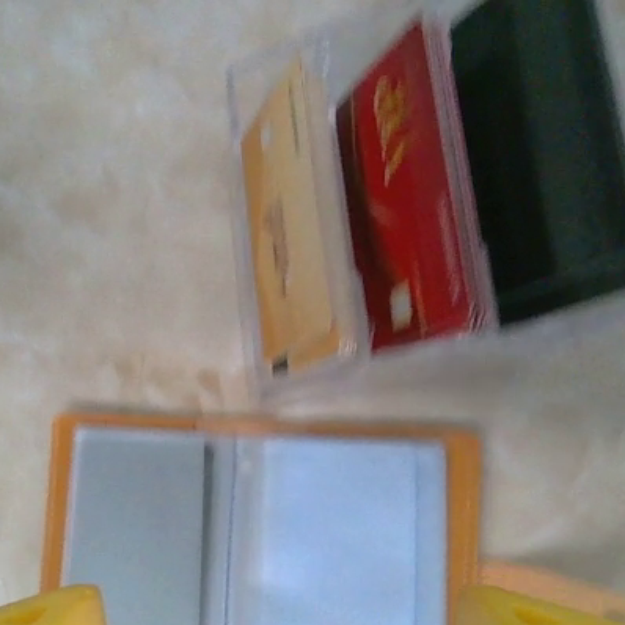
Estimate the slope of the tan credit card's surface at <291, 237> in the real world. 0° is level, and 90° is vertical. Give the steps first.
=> Normal (right, down, forward): x=-0.88, y=-0.01, z=-0.47
Up: x=-0.23, y=-0.23, z=-0.95
Result: 49 degrees.
